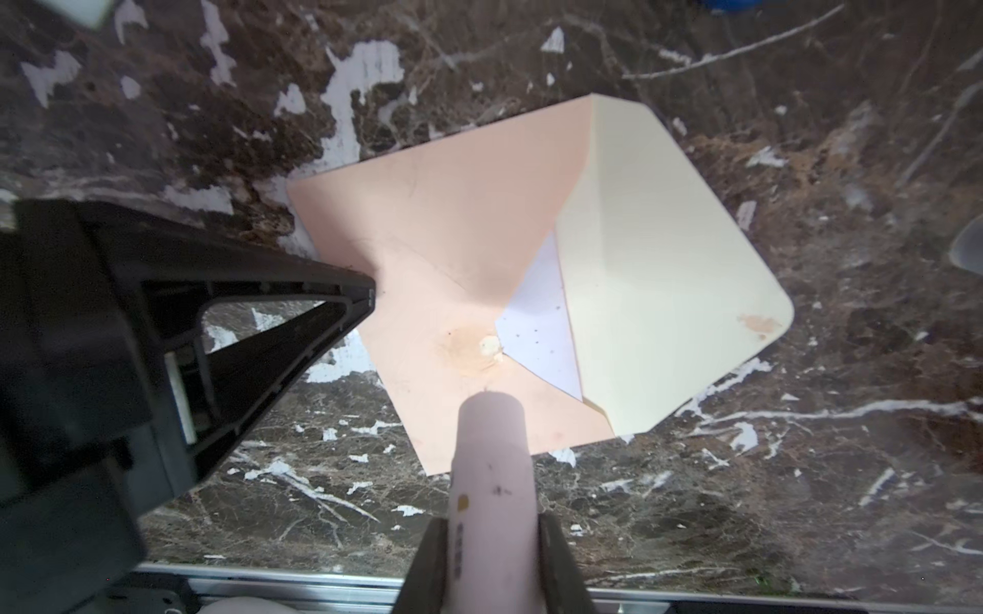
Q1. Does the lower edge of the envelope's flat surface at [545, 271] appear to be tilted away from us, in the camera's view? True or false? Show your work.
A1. Normal (right, down, forward): x=0.03, y=0.51, z=-0.86
Result: True.

